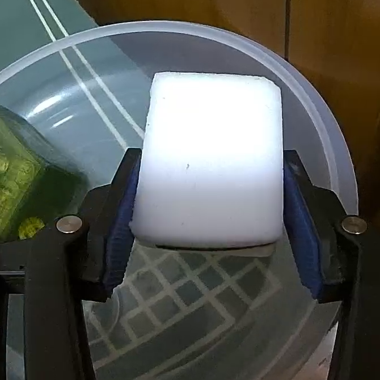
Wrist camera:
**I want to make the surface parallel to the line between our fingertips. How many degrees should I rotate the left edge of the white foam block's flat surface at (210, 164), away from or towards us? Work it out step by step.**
Normal (right, down, forward): x=-0.06, y=-0.18, z=-0.98
Line between the fingertips: x=1.00, y=0.01, z=-0.04
Result: Turn it 1° towards us.

